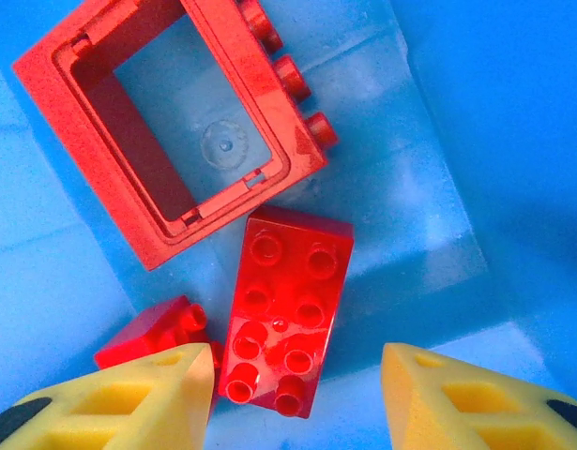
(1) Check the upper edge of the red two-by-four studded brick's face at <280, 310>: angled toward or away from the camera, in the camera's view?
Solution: Toward the camera.
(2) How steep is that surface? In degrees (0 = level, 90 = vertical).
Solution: 1 degree.
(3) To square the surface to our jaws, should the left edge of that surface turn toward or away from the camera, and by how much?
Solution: Turn it 7 degrees toward the camera.
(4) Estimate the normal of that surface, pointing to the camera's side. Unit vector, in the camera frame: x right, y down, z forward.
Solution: [-0.14, 0.24, -0.96]
